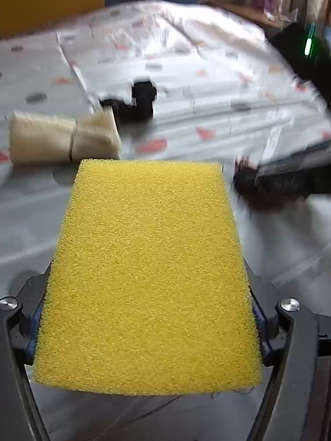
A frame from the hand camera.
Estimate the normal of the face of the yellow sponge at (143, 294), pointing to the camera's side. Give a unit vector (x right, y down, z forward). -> (0.04, -0.65, -0.76)
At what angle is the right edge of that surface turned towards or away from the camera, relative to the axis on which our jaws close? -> 1 degree towards
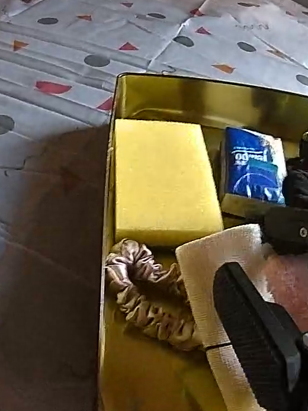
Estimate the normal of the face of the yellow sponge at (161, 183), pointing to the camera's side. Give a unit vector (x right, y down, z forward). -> (0.17, -0.56, -0.81)
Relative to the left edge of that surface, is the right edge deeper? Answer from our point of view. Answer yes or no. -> yes
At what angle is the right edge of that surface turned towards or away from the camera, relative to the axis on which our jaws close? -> 3 degrees away
